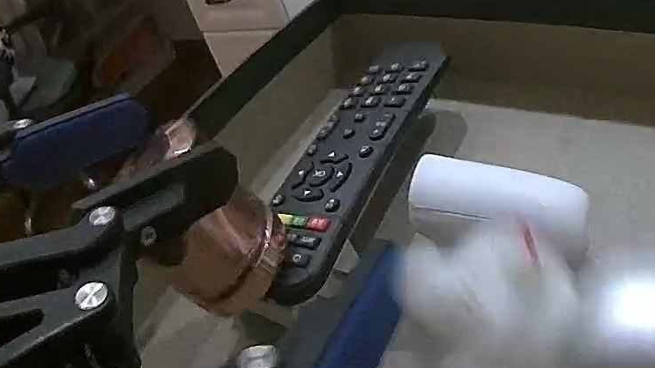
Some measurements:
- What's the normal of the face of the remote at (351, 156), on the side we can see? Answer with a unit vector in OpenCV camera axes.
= (-0.32, -0.73, -0.61)
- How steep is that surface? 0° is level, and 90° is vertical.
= 3 degrees
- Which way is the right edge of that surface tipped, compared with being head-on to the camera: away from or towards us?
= towards us
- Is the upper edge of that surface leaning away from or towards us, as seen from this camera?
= away from us
